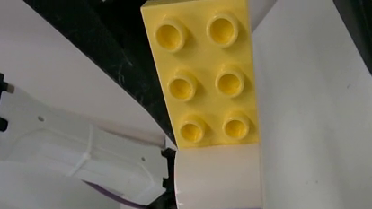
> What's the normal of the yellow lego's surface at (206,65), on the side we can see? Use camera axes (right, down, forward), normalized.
[-0.15, 0.40, -0.91]
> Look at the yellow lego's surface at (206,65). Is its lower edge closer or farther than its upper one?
farther
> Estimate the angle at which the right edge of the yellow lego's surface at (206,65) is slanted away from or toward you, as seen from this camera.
toward by 6 degrees
